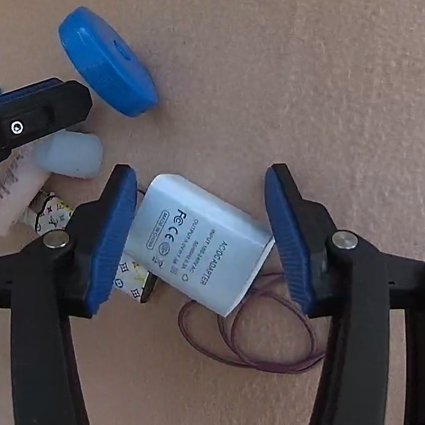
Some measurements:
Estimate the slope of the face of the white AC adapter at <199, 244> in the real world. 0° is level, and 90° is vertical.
2 degrees

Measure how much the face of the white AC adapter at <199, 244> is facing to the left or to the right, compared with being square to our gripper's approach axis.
left by 24 degrees

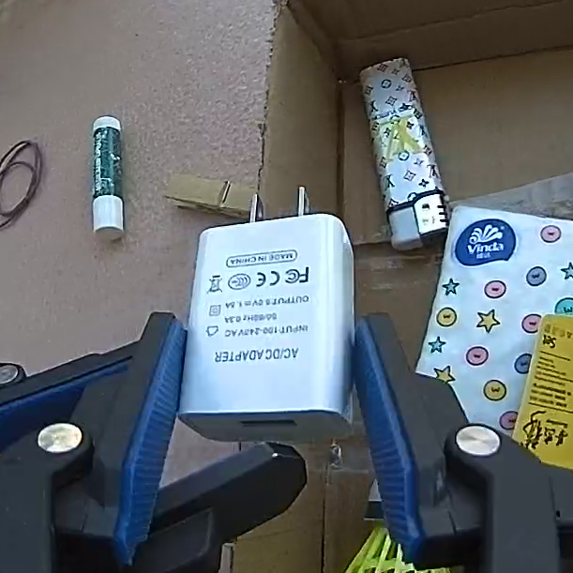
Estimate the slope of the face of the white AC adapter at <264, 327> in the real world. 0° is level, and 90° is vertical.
11 degrees

